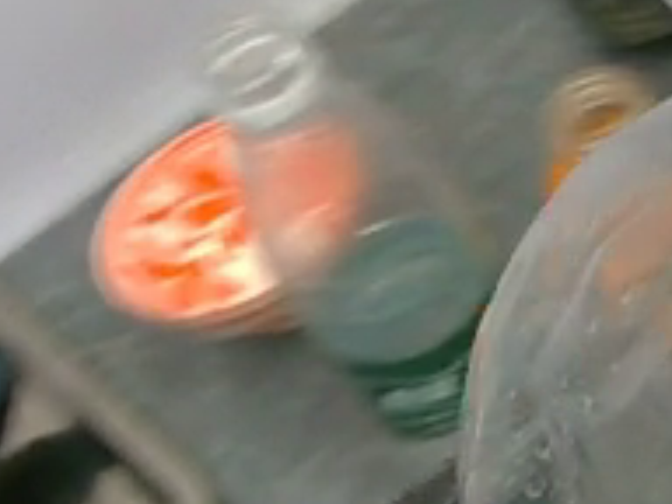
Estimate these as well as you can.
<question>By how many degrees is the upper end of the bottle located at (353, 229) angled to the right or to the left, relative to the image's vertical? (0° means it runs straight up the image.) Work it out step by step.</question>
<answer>Ends: upper (245, 18); lower (457, 428)
Result: left by 27°</answer>
